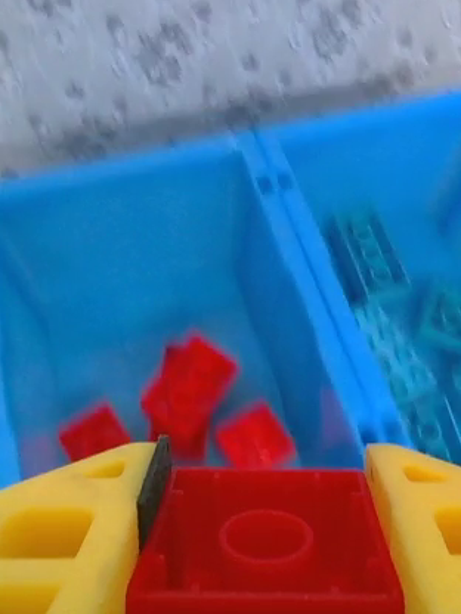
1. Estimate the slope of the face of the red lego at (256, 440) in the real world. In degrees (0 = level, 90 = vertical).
5 deg.
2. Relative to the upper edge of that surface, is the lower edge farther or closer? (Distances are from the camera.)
Closer.
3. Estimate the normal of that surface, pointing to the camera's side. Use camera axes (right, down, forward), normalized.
(-0.02, -0.49, -0.87)
